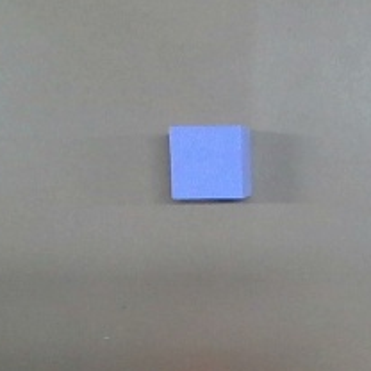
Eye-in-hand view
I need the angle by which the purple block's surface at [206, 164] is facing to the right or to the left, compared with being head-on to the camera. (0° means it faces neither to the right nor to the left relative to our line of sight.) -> Left by 10 degrees.
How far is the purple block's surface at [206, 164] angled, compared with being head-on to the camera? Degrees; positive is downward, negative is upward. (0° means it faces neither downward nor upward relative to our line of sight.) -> -2
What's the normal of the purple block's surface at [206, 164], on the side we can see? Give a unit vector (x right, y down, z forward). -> [-0.21, 0.00, -0.98]
